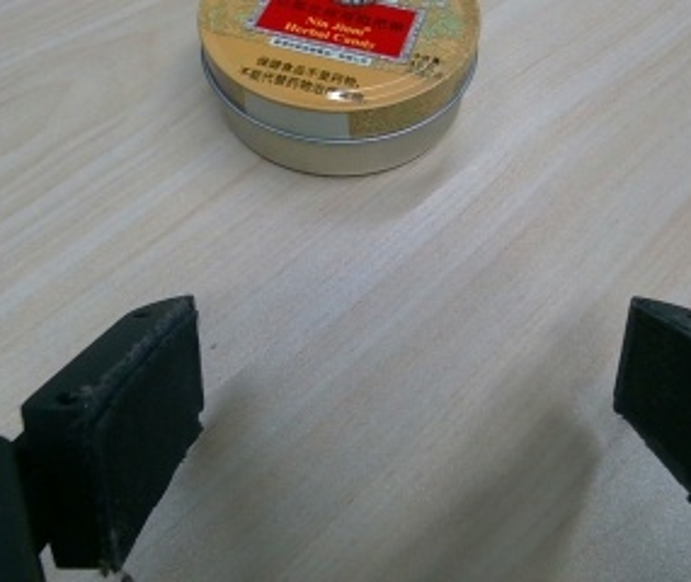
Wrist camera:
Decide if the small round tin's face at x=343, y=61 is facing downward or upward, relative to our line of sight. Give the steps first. Normal (right, down, forward): [0.00, -0.45, -0.90]
Result: up
